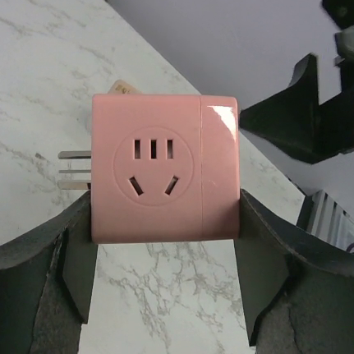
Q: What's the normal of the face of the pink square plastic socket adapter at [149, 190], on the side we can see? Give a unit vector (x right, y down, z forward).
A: x=0.11, y=-0.04, z=-0.99
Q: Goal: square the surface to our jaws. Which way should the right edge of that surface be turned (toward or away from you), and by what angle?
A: turn it 6 degrees toward me
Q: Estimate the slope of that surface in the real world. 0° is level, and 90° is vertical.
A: 41 degrees
